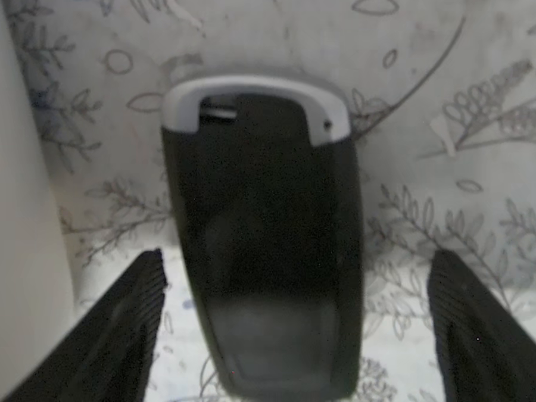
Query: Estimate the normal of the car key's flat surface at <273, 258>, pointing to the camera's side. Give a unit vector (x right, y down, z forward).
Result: x=-0.18, y=0.53, z=-0.83
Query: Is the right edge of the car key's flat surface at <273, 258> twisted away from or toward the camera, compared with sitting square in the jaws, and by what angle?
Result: toward the camera by 7°
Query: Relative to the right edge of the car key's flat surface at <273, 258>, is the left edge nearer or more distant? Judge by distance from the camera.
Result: more distant
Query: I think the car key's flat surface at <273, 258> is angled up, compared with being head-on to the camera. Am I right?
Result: no
